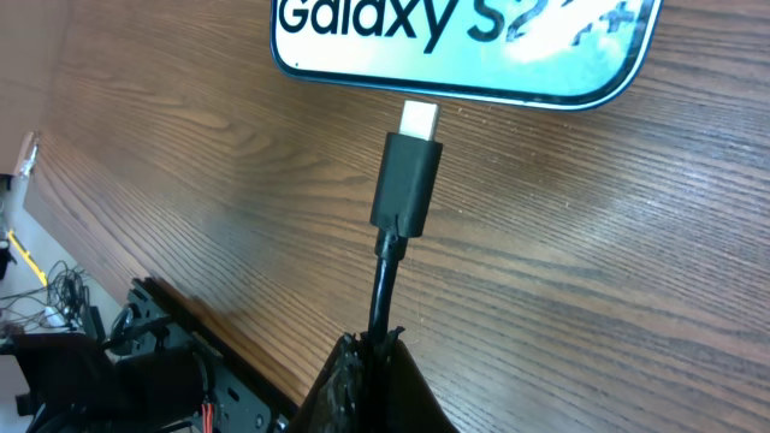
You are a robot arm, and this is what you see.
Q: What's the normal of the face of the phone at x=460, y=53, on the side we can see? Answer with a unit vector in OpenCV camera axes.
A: (-0.46, 0.16, -0.87)
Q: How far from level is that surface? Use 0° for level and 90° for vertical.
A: 13°
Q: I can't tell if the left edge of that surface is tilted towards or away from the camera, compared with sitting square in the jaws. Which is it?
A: away
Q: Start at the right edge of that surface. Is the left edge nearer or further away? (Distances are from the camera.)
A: further away
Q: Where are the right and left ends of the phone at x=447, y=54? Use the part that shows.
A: x=645, y=61 and x=271, y=48
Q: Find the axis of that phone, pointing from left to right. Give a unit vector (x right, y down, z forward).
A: (0.88, 0.21, -0.43)
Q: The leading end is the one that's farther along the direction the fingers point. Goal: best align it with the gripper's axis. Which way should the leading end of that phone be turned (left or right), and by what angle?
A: turn it right by 61°
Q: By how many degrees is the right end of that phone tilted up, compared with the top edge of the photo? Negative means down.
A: -2
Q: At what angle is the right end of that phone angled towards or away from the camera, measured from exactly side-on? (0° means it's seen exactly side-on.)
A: towards by 24°
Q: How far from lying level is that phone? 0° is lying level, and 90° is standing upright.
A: 4°
